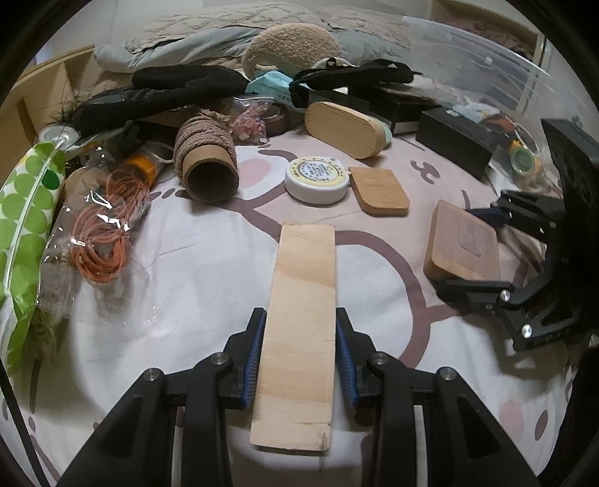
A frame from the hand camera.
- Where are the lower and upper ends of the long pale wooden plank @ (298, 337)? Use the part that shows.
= (286, 449) and (308, 223)
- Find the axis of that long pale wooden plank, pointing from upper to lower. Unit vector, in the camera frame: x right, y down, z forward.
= [-0.09, 0.76, -0.64]
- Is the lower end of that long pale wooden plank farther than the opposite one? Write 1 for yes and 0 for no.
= 0
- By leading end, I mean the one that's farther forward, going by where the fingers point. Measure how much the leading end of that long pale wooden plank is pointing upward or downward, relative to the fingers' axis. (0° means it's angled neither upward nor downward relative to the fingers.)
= 38° up.
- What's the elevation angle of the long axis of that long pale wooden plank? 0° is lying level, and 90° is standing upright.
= 0°.
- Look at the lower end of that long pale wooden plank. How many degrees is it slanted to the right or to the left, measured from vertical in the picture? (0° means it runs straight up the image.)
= 6° left.
